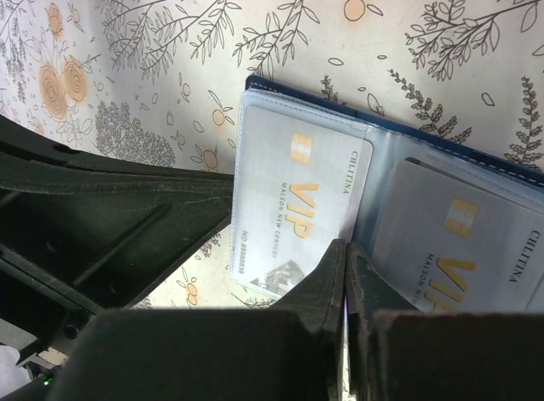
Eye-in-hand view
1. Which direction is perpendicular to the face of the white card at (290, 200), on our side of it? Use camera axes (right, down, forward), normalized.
[-0.55, 0.29, -0.78]
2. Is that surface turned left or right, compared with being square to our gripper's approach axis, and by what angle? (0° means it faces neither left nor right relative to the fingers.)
left by 25°
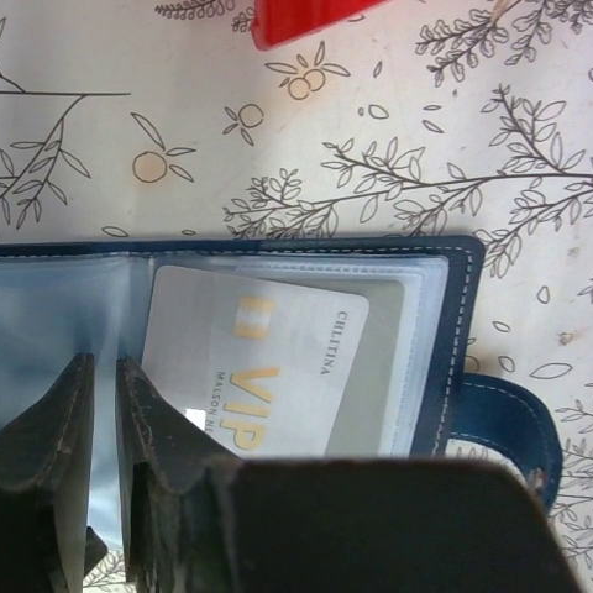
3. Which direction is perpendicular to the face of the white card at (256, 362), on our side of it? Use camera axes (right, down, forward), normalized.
[0.26, 0.31, -0.91]
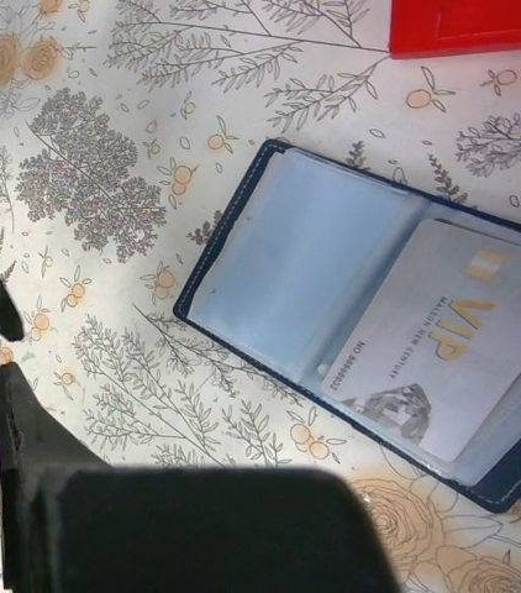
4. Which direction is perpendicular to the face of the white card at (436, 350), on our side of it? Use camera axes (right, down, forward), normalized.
[-0.33, -0.06, -0.94]
